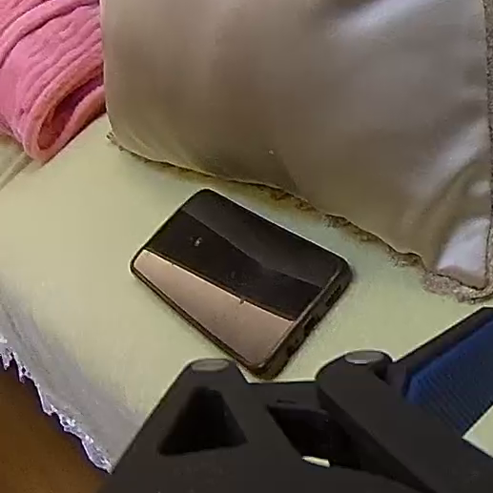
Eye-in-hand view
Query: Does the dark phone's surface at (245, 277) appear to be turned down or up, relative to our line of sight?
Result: up
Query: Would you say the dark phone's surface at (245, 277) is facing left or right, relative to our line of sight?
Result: left
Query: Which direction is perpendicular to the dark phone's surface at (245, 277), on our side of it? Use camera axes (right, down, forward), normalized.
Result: x=-0.42, y=-0.74, z=-0.52
